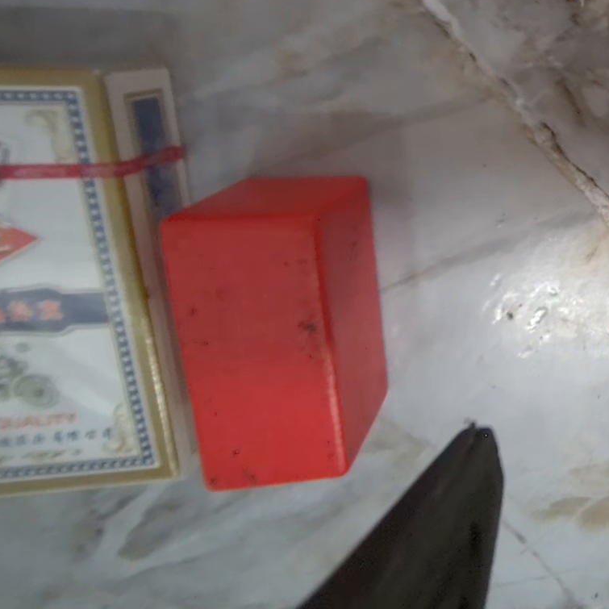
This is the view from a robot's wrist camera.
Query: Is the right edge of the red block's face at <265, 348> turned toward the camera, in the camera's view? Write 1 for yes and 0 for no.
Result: 1
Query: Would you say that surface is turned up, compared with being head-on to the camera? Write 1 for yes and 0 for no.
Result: 0
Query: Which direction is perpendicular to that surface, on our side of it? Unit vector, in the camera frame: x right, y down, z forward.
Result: x=-0.37, y=0.41, z=-0.83
